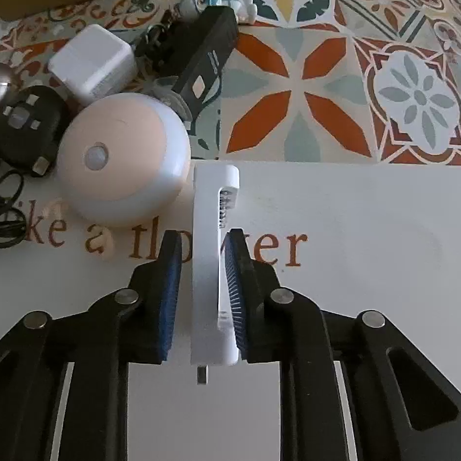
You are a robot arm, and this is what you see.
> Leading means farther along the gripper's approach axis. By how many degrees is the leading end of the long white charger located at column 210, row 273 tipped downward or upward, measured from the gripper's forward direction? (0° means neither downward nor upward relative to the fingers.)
52° up.
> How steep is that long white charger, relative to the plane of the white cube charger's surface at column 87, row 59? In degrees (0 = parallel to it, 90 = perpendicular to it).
5°.
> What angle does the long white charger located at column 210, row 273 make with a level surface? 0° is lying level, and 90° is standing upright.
3°.
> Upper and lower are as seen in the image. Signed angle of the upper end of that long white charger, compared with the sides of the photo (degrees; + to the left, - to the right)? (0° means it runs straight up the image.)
1
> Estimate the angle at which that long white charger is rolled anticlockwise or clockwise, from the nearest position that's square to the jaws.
1° anticlockwise.
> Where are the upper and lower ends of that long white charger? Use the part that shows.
column 209, row 161 and column 212, row 384
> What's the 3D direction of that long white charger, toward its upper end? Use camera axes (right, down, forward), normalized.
x=-0.04, y=-0.99, z=0.17
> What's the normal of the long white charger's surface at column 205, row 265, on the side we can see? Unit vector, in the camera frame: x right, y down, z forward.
x=0.10, y=-0.15, z=-0.98
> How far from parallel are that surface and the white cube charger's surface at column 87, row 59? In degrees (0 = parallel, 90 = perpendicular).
5°.
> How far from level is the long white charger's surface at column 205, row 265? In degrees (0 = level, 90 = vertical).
7°.
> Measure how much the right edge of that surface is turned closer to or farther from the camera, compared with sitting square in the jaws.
1° farther.
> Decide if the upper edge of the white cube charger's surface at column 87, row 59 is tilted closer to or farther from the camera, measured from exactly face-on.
Farther.
